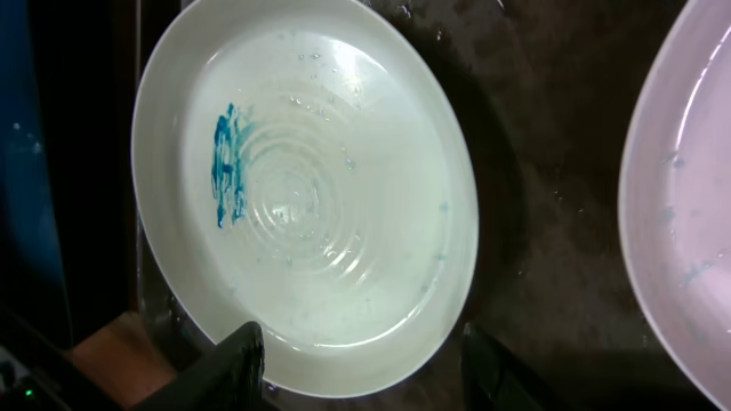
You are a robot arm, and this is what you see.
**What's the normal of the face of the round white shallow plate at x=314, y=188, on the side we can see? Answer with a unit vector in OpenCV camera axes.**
x=-0.45, y=0.24, z=-0.86

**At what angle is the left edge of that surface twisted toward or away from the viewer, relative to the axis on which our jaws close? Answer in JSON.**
{"direction": "away", "degrees": 27}

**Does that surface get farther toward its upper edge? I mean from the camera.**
nope

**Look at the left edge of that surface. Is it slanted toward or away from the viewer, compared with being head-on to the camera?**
away

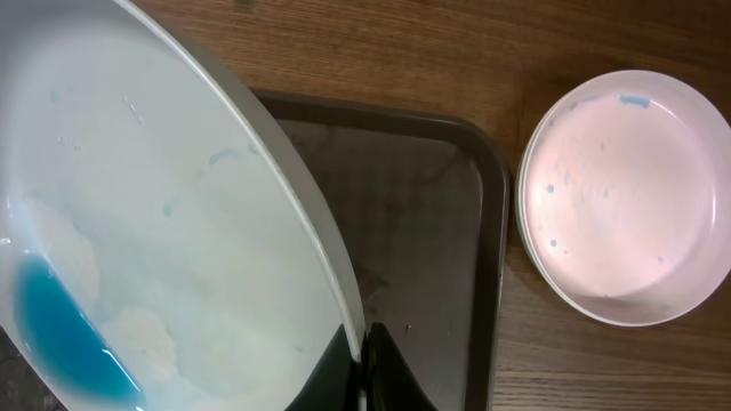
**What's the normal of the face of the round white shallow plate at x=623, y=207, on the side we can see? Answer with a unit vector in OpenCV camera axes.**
x=0.14, y=-0.02, z=-0.99

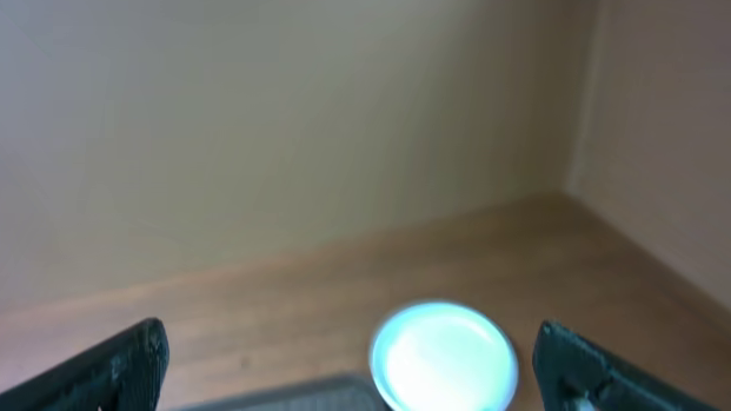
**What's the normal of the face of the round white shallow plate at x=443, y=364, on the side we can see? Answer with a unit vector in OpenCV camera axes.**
x=-0.13, y=-0.82, z=-0.56

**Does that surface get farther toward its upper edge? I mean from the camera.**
yep

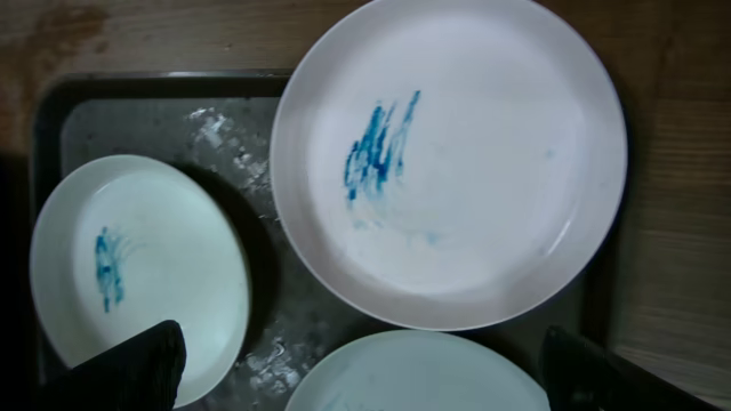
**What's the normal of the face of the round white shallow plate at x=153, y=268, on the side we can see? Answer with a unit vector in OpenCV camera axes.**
x=-0.21, y=0.09, z=-0.97

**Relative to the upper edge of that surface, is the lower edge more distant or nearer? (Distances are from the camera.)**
more distant

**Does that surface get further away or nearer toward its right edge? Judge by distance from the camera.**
nearer

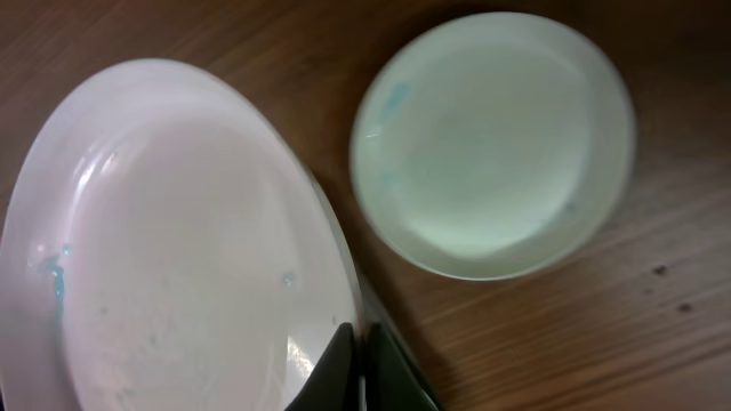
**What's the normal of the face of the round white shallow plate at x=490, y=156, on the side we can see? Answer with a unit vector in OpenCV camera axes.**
x=-0.06, y=0.34, z=-0.94

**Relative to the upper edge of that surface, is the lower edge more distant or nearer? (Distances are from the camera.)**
more distant

